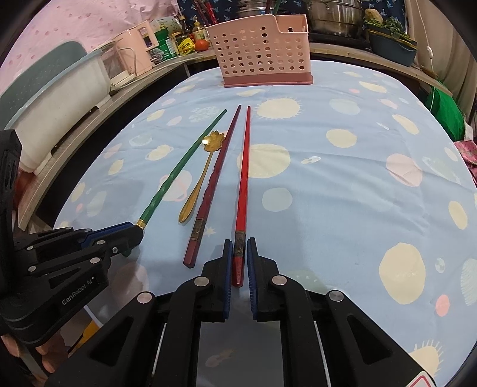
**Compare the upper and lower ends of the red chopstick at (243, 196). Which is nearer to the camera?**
The lower end.

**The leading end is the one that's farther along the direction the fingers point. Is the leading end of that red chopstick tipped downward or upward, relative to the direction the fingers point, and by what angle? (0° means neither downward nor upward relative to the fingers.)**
40° upward.

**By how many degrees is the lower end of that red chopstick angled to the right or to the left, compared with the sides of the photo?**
4° to the left.

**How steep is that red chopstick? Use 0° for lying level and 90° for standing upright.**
0°.

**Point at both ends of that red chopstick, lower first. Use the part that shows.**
(236, 287) and (249, 106)

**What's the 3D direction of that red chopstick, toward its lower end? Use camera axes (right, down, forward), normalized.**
(-0.07, 0.79, -0.61)

